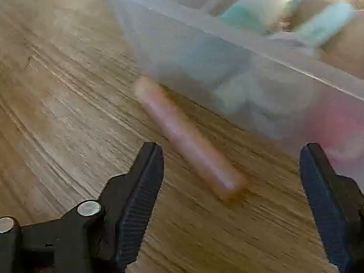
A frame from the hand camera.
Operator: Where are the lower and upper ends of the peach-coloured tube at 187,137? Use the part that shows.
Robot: 238,194 and 138,79
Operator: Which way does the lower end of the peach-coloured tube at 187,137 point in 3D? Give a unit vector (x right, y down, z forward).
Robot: x=0.58, y=0.68, z=-0.45
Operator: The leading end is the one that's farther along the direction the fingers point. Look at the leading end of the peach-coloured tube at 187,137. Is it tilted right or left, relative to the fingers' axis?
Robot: Left
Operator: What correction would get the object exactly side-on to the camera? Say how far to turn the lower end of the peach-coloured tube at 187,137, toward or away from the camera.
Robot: Turn it away from the camera by 27 degrees
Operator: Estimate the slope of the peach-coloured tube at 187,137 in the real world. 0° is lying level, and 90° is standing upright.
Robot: 2 degrees
